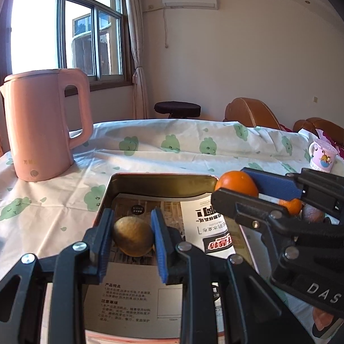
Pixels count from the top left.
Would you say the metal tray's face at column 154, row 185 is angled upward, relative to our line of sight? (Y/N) N
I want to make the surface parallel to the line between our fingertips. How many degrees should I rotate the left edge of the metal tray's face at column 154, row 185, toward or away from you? turn it toward me by 6 degrees
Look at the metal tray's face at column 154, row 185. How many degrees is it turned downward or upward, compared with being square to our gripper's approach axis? downward by 16 degrees
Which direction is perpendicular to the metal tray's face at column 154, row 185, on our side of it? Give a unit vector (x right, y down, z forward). (0.10, 0.53, -0.84)
